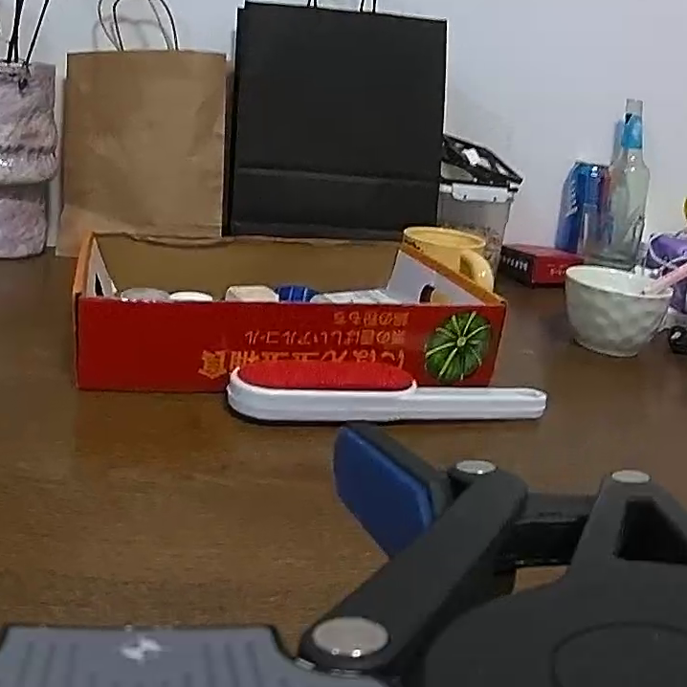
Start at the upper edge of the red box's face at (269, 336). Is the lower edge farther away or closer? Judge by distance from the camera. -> Farther away.
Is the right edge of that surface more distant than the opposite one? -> Yes.
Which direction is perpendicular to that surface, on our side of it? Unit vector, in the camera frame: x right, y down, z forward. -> x=0.30, y=0.38, z=-0.88
